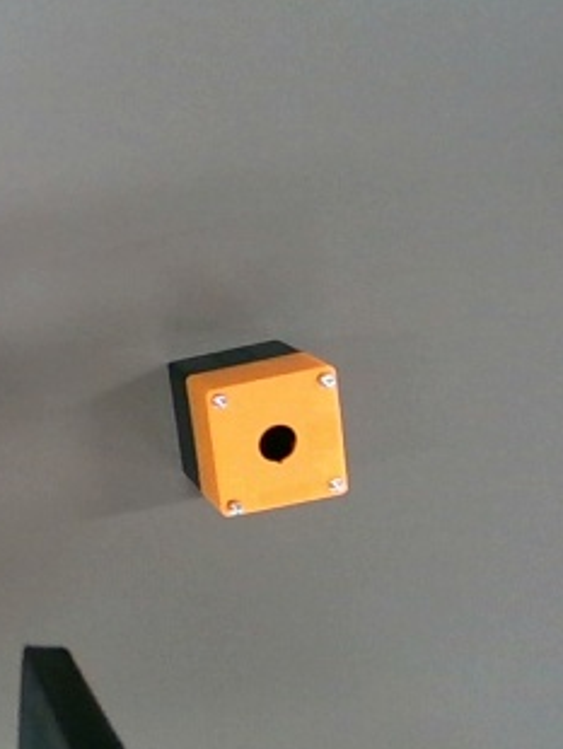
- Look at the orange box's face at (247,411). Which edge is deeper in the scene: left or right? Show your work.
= Normal (right, down, forward): x=0.41, y=0.25, z=-0.88
Result: Right
